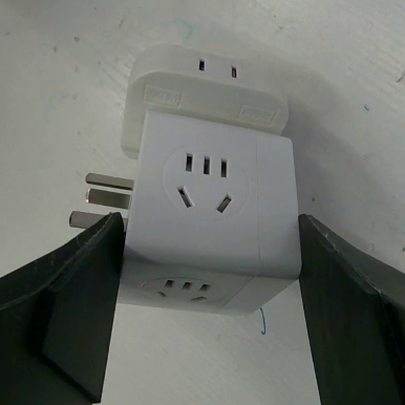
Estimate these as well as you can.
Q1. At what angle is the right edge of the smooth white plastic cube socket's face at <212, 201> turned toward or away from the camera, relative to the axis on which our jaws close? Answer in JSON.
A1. {"direction": "away", "degrees": 15}

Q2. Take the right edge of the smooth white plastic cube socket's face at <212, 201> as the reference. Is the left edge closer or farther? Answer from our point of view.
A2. closer

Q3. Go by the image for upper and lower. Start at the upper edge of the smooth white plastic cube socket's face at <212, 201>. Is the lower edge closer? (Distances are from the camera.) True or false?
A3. true

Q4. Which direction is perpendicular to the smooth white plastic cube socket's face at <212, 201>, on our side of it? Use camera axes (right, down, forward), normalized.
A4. (0.23, -0.43, -0.87)

